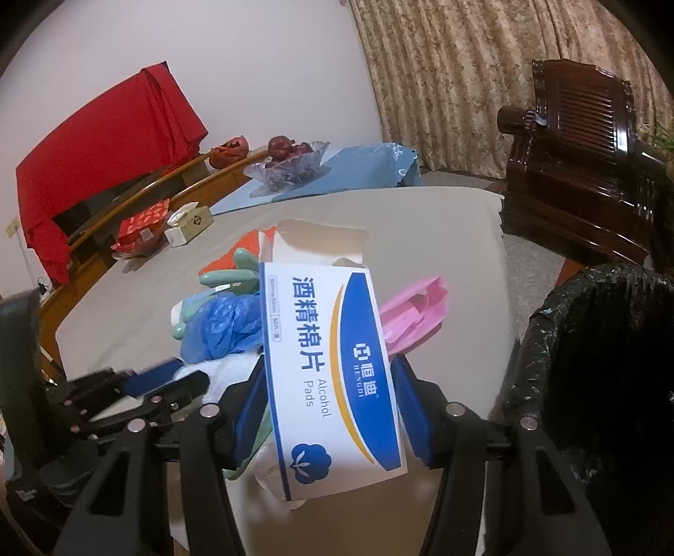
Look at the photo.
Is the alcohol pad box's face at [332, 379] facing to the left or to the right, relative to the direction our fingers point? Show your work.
Normal (right, down, forward): (0.34, -0.40, -0.85)
Fingers: (-0.02, -0.20, 0.98)
Result: To the right
